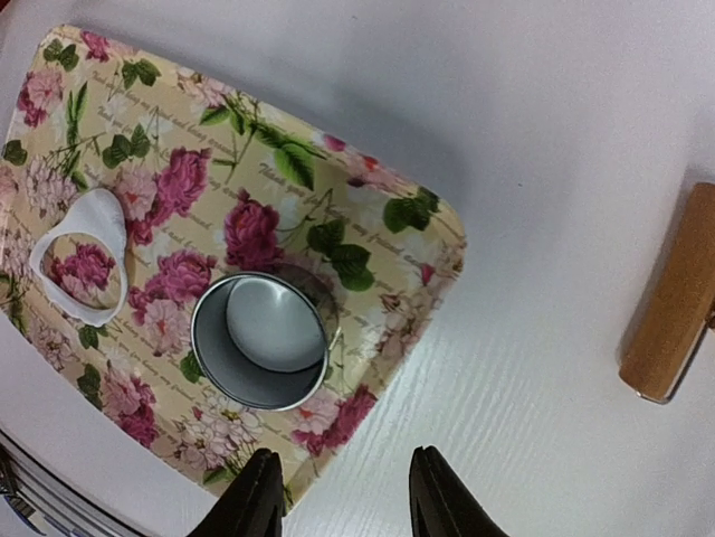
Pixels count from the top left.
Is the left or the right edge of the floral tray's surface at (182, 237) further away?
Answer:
the left edge
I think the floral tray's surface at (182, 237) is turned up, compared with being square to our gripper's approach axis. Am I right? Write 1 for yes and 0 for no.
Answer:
1
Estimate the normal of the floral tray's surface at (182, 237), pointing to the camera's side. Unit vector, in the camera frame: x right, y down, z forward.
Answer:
x=-0.14, y=0.18, z=-0.97
